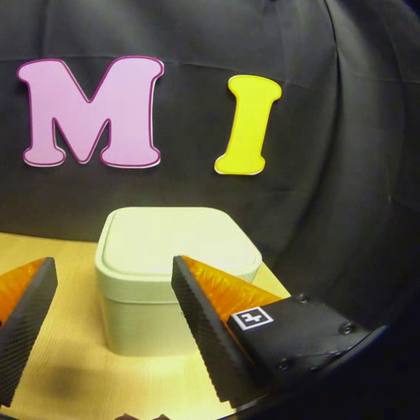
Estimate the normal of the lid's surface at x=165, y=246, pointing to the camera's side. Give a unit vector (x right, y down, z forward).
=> x=0.12, y=-0.90, z=-0.41
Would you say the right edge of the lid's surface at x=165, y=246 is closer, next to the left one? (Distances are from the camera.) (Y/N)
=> N
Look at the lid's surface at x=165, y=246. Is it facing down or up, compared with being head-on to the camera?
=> Up
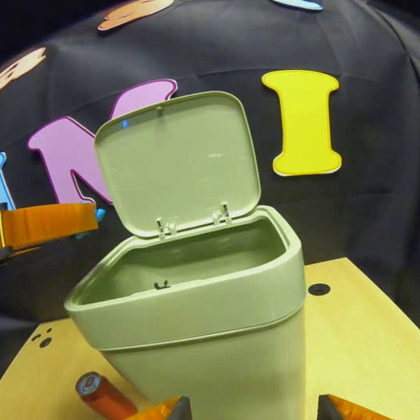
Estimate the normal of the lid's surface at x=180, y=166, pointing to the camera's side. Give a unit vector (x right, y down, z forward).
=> x=-0.04, y=0.22, z=-0.98
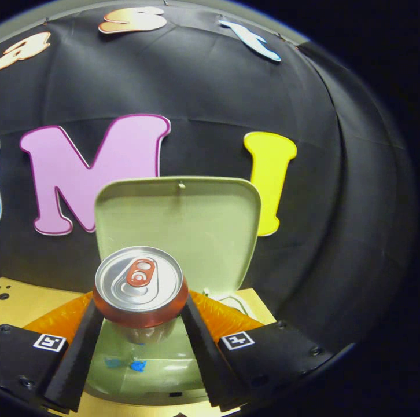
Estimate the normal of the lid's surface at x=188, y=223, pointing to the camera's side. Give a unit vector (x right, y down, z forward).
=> x=0.27, y=0.24, z=-0.93
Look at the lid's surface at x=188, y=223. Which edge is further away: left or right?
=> Right
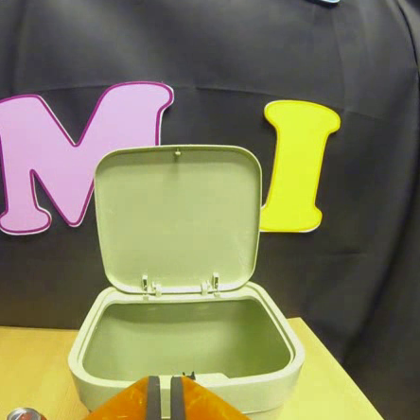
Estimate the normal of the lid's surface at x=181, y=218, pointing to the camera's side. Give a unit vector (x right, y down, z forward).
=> x=0.16, y=0.19, z=-0.97
